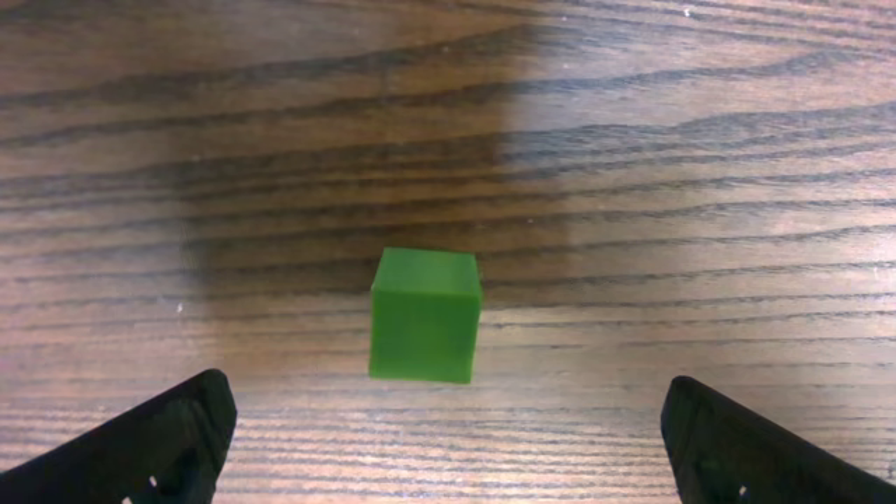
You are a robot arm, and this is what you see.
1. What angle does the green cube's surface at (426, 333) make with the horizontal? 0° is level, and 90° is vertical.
4 degrees
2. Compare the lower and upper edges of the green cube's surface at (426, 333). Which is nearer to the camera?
Upper
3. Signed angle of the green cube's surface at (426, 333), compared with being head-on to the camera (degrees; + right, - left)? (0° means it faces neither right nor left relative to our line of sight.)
0
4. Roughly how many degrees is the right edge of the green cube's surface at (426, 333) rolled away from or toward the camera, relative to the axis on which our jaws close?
Away by 3 degrees
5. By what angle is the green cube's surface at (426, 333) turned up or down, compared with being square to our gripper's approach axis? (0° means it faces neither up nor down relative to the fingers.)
Up by 12 degrees
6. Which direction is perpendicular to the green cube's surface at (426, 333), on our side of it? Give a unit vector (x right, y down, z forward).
x=0.04, y=0.28, z=-0.96
